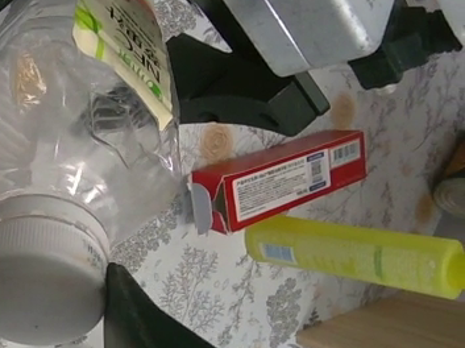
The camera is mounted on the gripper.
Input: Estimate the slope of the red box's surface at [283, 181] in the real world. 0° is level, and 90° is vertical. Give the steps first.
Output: Normal (right, down, forward): x=0.71, y=0.04, z=-0.70
Up: x=0.72, y=0.04, z=-0.69
Result: 1 deg
